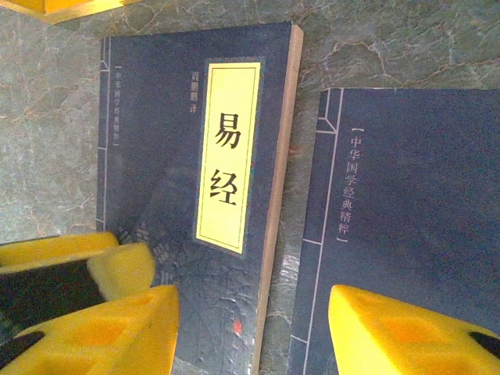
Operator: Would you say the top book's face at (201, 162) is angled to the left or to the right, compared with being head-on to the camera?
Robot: Left
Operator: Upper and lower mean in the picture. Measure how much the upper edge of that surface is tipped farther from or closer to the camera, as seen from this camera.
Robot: 2° closer
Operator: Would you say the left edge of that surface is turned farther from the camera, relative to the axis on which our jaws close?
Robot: Yes
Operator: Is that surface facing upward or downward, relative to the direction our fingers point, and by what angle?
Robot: 20° up
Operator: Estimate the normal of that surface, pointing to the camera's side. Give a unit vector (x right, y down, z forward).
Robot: (-0.53, 0.10, -0.84)
